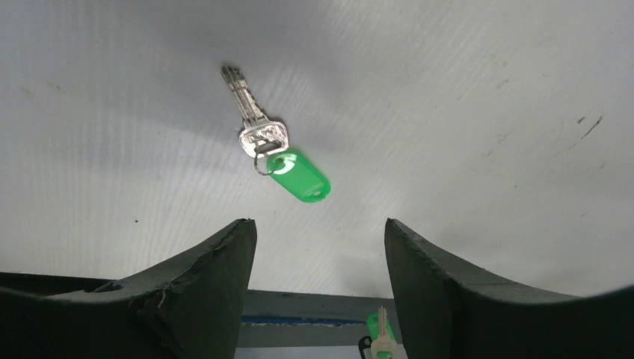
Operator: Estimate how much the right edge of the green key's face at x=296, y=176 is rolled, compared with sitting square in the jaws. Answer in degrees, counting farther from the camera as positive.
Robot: 13
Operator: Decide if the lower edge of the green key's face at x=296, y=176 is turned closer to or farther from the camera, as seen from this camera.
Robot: Farther.
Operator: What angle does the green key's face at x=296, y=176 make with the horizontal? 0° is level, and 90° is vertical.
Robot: 3 degrees.
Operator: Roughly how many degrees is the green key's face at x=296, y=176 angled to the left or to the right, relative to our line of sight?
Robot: Right by 12 degrees.
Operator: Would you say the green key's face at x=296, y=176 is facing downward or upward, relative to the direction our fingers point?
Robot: Up.
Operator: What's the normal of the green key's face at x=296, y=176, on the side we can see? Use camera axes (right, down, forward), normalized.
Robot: x=0.21, y=0.64, z=-0.74
